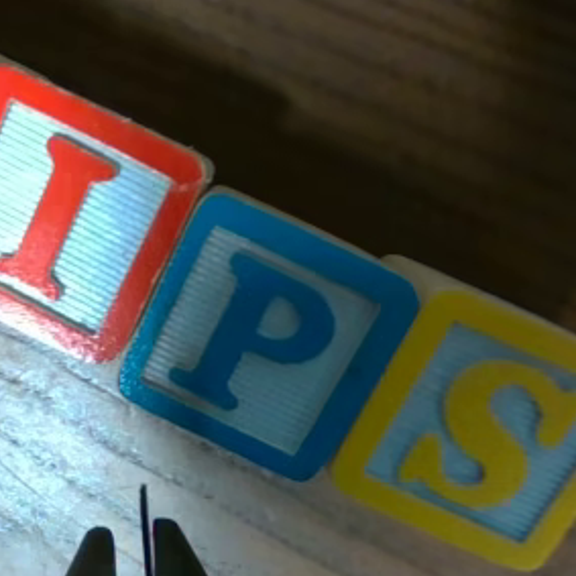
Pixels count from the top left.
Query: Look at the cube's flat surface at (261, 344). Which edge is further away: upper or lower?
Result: Lower
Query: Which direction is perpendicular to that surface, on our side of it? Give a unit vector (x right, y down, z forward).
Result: (0.10, 0.14, -0.99)
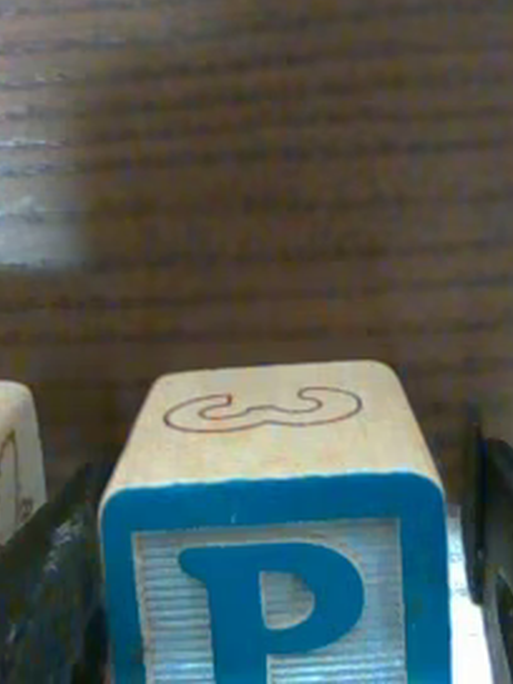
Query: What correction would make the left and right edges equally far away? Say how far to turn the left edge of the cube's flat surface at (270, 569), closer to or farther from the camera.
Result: Turn it closer to the camera by 1 deg
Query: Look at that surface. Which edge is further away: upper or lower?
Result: Lower
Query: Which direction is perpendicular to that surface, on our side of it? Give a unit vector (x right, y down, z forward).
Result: (-0.03, 0.23, -0.97)
